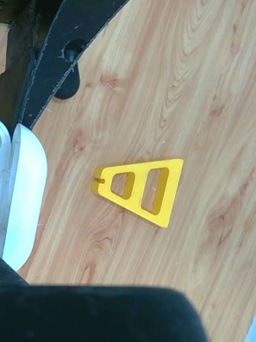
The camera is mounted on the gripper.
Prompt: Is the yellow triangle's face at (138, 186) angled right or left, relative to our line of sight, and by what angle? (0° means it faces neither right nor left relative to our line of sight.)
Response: 40° right

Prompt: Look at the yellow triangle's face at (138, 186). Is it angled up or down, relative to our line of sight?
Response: Down

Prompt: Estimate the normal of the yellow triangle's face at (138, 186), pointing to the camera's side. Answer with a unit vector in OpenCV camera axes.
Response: (0.62, 0.12, -0.77)

